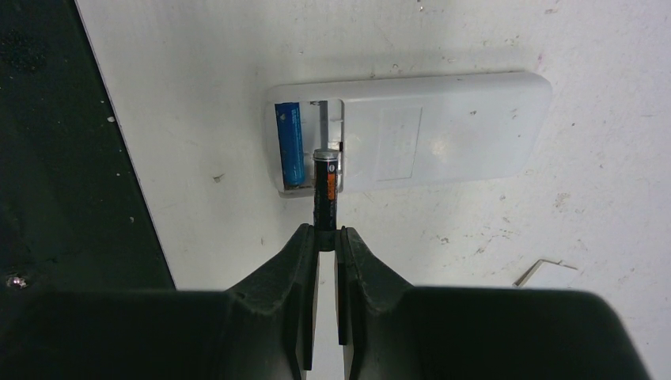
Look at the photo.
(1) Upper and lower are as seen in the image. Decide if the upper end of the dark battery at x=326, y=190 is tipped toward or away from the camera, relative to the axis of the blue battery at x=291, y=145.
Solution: away from the camera
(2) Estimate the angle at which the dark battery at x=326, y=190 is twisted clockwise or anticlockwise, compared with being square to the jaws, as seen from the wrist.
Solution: 2 degrees clockwise
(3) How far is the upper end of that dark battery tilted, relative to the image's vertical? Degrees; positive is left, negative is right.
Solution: -2
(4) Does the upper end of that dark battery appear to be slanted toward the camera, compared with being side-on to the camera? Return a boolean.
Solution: true
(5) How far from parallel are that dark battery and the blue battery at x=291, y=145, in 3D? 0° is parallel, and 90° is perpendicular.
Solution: 19 degrees
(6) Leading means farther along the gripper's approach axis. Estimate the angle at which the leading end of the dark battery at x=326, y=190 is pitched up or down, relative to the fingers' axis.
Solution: 60 degrees up
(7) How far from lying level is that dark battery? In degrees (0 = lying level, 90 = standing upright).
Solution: 17 degrees
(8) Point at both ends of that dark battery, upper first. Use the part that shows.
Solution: x=327, y=149 and x=324, y=231
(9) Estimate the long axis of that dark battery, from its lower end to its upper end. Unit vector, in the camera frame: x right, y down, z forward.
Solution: x=0.04, y=-0.94, z=-0.34
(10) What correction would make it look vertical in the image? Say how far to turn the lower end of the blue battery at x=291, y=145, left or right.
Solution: turn it 6 degrees left
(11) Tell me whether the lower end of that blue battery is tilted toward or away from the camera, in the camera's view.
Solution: away from the camera
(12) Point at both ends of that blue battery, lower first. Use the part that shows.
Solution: x=295, y=185 and x=287, y=103
